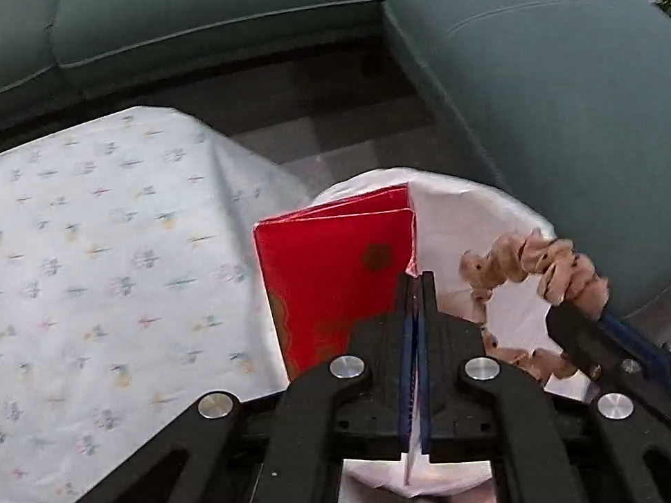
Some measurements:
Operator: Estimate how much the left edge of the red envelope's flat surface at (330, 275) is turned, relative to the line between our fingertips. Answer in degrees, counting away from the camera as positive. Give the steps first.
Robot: Normal (right, down, forward): (-0.09, 0.34, -0.94)
Line between the fingertips: (0.98, 0.02, -0.17)
Result: -5
